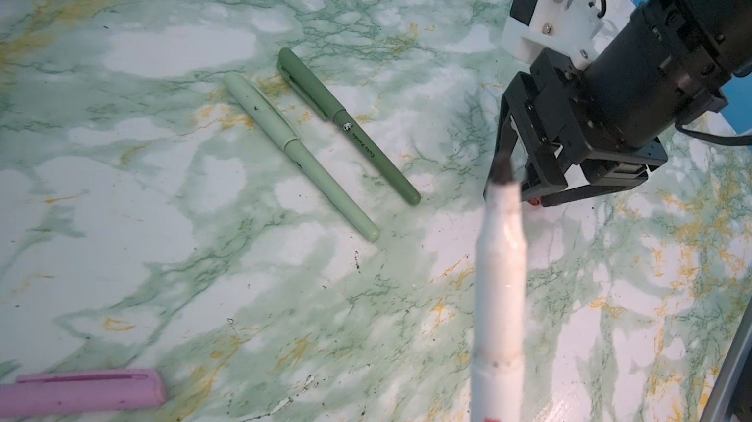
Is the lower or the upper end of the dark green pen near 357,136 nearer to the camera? The lower end.
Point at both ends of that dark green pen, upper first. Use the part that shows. 277,53 and 419,201
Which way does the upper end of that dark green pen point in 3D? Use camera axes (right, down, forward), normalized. x=-0.68, y=-0.67, z=0.29
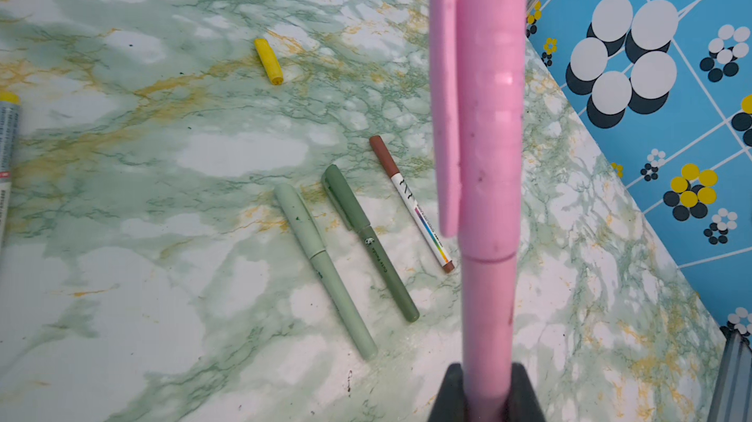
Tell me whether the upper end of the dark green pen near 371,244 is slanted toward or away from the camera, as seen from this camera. Away from the camera.
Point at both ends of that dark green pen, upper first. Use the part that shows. 326,167 and 416,319
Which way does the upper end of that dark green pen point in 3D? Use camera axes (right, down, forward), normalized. x=-0.52, y=-0.83, z=0.20
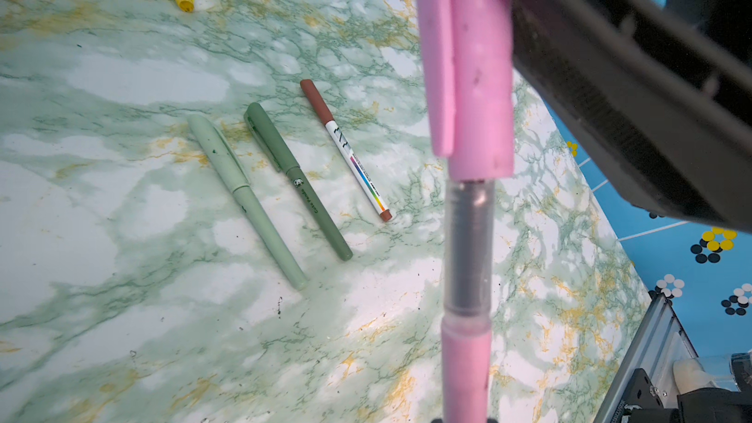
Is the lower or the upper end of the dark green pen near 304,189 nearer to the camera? The lower end.
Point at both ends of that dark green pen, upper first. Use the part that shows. 247,105 and 350,258
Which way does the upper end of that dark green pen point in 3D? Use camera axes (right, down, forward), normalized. x=-0.55, y=-0.81, z=0.18
